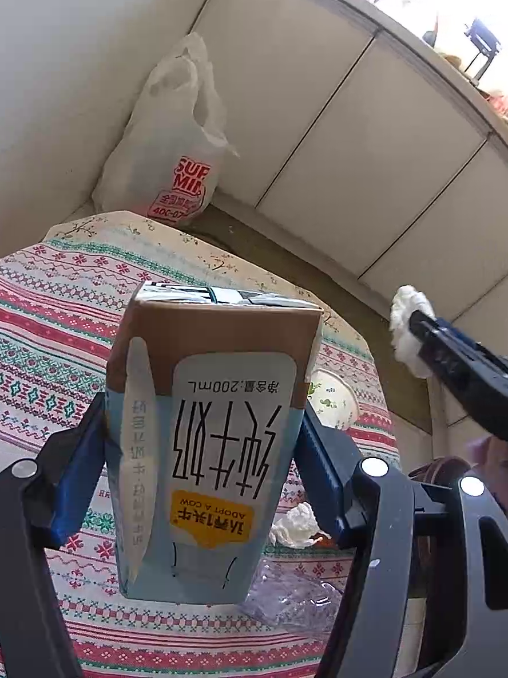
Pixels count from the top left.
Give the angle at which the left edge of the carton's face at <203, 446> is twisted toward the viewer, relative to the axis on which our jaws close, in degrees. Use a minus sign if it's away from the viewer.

-2

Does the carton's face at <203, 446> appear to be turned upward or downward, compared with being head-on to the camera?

Downward

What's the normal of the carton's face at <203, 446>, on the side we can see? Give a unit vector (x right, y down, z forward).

[0.14, 0.16, -0.98]

